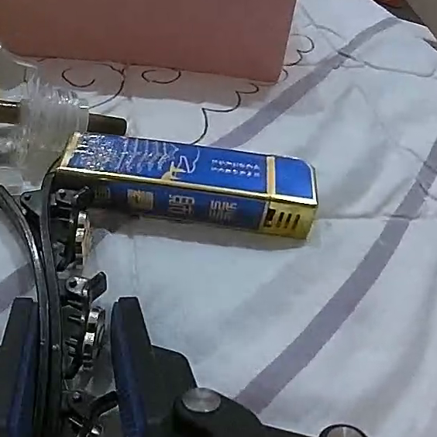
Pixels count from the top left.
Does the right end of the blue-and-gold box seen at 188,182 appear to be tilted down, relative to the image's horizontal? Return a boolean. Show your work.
Ends: right 317,204; left 58,162
Result: true

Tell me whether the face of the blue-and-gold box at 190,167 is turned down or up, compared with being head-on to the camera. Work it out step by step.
Normal (right, down, forward): x=0.13, y=-0.67, z=-0.73
Result: up

